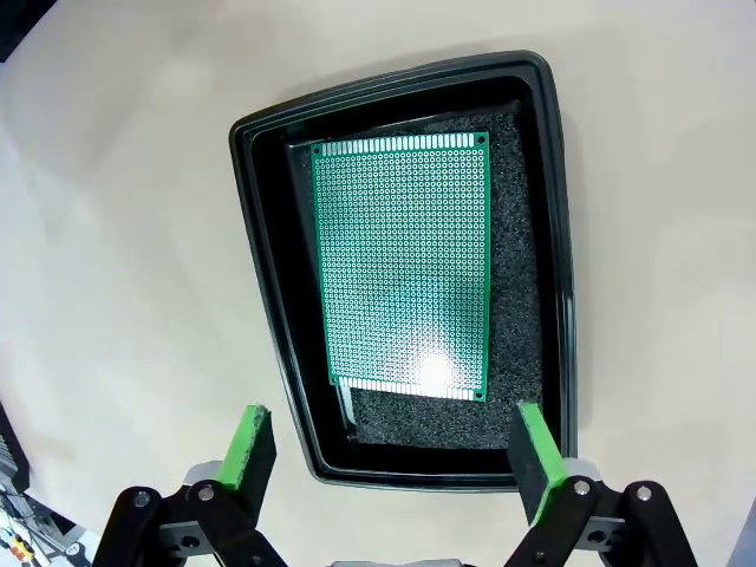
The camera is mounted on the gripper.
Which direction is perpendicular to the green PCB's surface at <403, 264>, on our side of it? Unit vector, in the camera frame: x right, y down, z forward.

x=-0.32, y=0.24, z=-0.92

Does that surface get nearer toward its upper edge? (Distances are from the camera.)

Yes

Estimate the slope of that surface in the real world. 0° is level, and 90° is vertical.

1 deg

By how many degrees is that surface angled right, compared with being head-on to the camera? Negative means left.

-16

